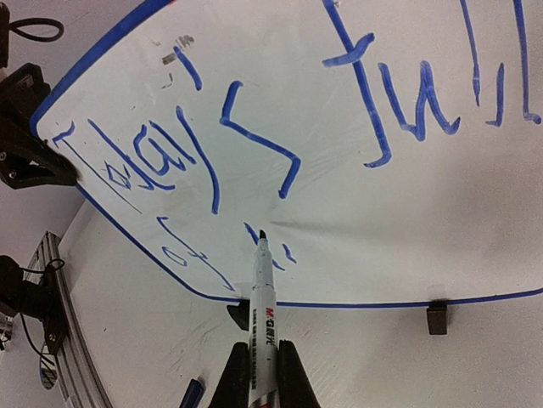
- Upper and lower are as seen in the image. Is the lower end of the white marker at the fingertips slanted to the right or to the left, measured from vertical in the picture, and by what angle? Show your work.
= Ends: lower (x=263, y=407); upper (x=263, y=230)
Result: 0 degrees.
